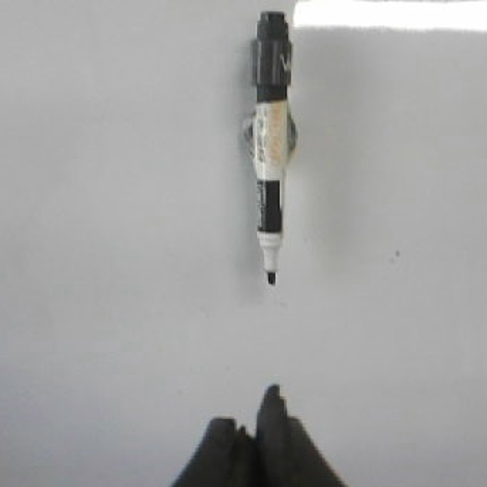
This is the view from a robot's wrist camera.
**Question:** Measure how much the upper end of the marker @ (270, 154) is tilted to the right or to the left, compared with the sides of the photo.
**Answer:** 1 degree to the right.

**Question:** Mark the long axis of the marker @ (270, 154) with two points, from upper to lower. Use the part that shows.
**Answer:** (272, 12) and (269, 284)

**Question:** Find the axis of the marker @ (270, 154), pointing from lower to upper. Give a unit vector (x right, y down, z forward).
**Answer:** [0.00, -0.97, -0.26]

